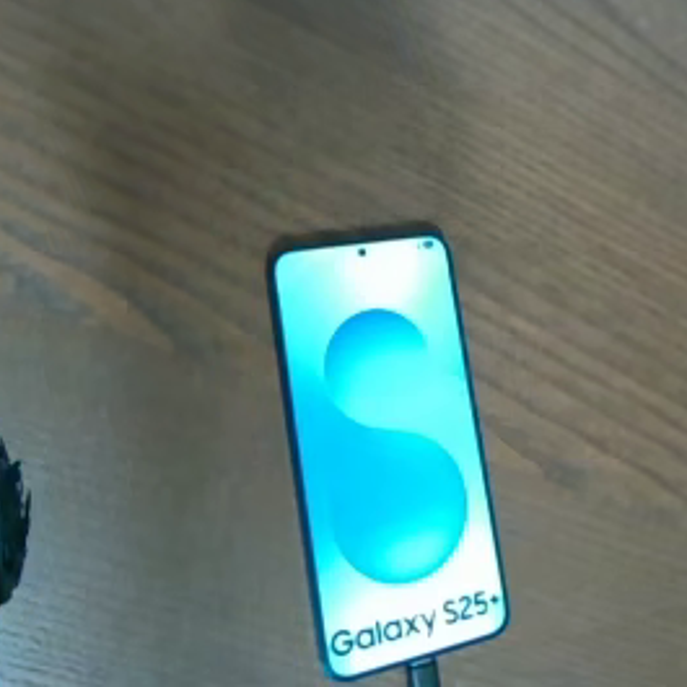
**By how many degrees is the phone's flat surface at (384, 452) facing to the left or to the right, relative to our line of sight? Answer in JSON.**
{"direction": "right", "degrees": 19}

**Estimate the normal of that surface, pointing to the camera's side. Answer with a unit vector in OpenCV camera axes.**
x=0.29, y=-0.07, z=-0.96

